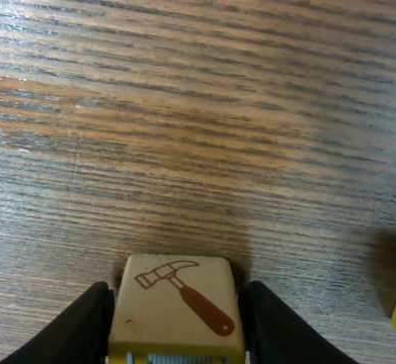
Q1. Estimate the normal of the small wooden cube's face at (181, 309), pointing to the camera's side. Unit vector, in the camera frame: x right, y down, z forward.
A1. [0.05, -0.88, -0.47]

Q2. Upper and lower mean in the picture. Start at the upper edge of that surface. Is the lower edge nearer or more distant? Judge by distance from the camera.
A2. Nearer

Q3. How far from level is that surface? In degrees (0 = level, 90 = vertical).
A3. 87°

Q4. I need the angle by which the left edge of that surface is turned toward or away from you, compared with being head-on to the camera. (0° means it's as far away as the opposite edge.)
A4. Toward me by 2°

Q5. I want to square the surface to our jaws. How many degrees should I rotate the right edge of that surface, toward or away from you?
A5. Turn it toward me by 1°

